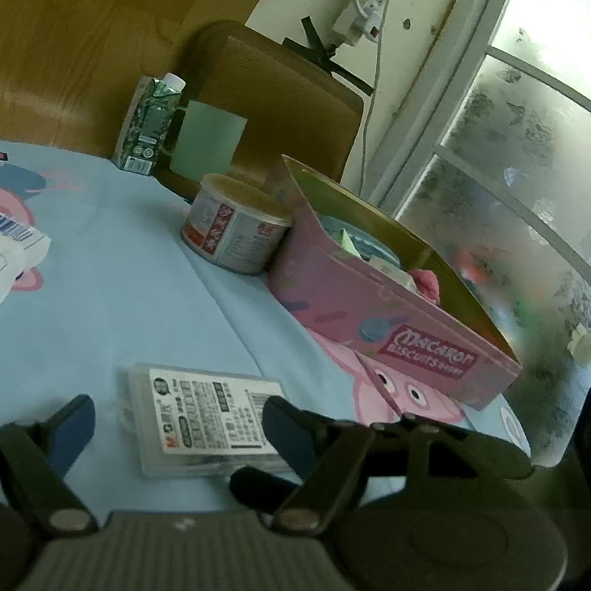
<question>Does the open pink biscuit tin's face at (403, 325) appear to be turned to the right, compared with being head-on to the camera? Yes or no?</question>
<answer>Yes</answer>
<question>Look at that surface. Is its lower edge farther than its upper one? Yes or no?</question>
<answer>Yes</answer>
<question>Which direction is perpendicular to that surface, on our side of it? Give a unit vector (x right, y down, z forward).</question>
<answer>[0.12, 0.53, -0.84]</answer>
